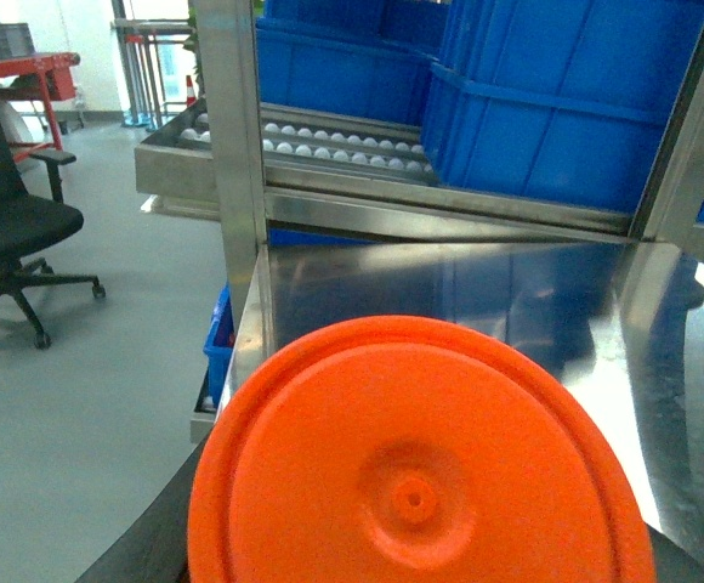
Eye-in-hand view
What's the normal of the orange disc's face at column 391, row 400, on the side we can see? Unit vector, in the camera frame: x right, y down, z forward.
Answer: (-0.01, -0.16, -0.99)
